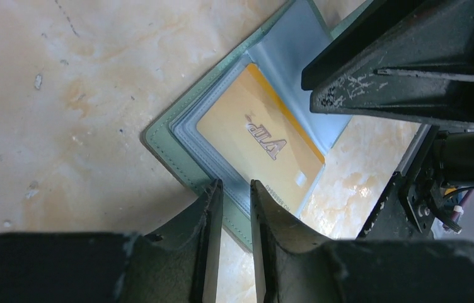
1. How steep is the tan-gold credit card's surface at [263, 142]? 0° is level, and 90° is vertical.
4 degrees
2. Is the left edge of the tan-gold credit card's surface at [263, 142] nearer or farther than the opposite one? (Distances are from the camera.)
nearer
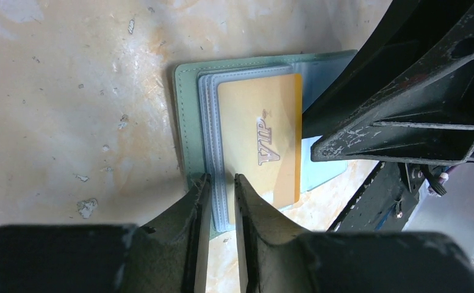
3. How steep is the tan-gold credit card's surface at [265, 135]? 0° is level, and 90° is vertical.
9 degrees
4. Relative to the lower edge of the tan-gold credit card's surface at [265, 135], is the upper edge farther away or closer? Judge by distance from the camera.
closer
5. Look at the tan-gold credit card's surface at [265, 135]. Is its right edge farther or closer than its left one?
farther
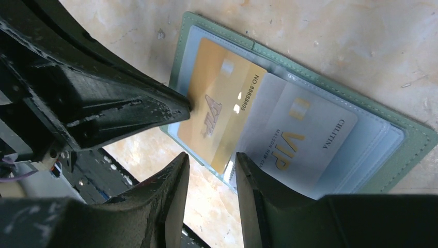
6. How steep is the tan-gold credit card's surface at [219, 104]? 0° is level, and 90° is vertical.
2 degrees
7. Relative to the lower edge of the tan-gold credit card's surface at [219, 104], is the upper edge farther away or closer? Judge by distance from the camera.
closer
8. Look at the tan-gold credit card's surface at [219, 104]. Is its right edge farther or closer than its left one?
closer
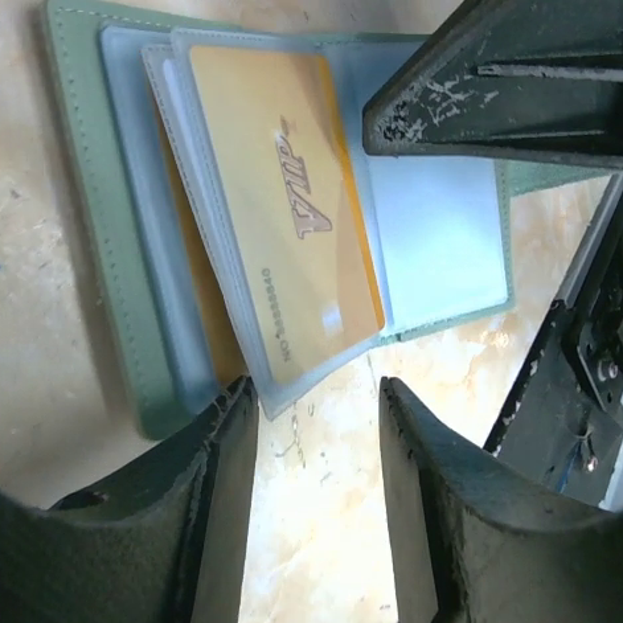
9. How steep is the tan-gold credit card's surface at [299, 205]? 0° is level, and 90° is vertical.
6 degrees
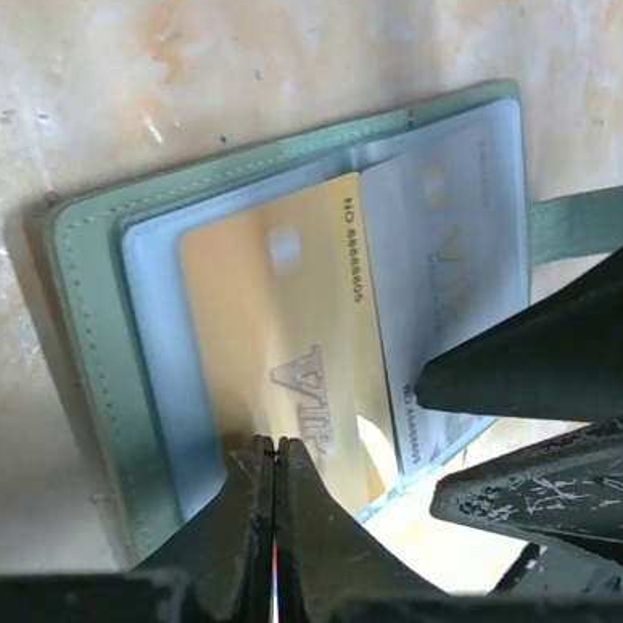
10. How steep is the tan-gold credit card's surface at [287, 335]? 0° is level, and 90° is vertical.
2 degrees
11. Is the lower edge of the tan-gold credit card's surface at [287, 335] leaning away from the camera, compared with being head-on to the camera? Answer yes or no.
yes
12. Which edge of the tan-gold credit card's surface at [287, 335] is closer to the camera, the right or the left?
left
